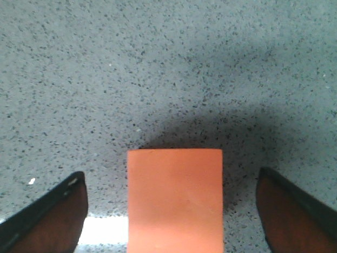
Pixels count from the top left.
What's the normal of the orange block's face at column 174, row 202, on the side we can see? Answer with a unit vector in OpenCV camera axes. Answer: [0.03, -0.10, -0.99]
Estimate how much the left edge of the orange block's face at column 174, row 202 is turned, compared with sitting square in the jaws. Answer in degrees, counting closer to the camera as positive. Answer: 3
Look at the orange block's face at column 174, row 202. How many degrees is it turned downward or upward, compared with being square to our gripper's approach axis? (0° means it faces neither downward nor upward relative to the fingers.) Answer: Up by 28 deg.
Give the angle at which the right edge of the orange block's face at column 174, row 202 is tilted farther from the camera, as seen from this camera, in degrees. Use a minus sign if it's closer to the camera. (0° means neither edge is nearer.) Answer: 3
